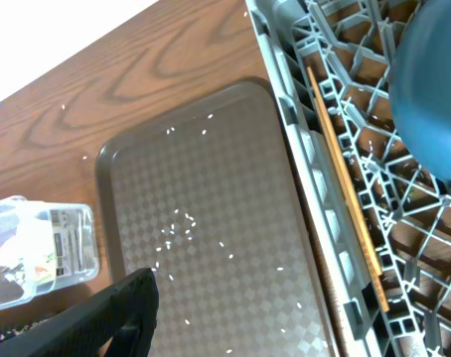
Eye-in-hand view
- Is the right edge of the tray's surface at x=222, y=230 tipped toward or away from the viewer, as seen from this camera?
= toward the viewer
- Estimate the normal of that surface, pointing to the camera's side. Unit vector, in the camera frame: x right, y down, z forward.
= x=-0.55, y=-0.07, z=-0.83
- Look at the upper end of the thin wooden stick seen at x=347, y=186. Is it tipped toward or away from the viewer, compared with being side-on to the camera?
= away from the viewer
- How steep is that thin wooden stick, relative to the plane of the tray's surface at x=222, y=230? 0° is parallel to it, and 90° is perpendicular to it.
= 1 degree
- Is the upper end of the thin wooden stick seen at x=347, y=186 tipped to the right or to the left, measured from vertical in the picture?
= to the left
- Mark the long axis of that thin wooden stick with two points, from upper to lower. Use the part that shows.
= x=307, y=67 and x=388, y=310
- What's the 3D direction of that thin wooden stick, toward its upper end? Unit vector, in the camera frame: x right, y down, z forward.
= x=-0.23, y=-0.94, z=0.26
